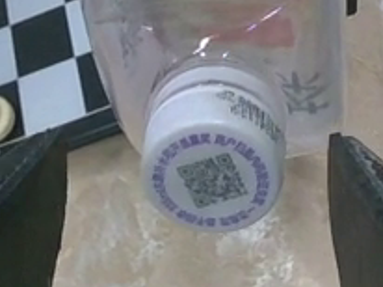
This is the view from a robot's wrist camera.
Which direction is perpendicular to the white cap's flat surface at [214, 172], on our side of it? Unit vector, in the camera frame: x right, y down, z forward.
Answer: (-0.14, 0.57, -0.81)
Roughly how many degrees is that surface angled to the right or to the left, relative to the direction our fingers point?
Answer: Left by 6 degrees
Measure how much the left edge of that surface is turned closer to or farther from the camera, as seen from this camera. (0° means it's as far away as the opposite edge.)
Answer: Farther by 8 degrees
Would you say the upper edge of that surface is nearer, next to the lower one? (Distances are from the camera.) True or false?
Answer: True
